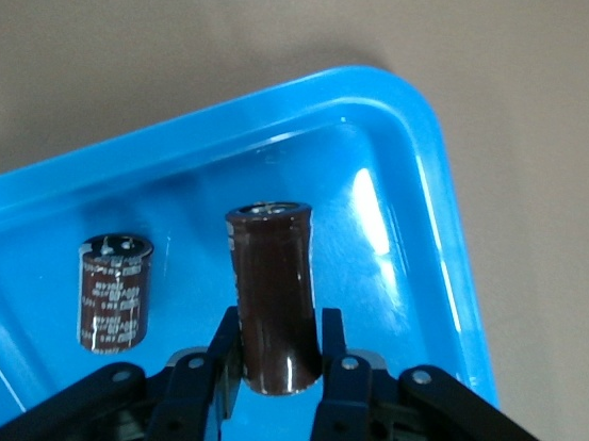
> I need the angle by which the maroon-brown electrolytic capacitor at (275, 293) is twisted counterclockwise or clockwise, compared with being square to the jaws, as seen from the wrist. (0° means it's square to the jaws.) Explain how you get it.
Ends: upper (267, 202); lower (284, 394)
Axis, lower to upper (right, down, forward): [-0.08, -0.99, -0.12]
Fingers: [0.04, -0.16, 0.99]
Result: Counterclockwise by 4 degrees.
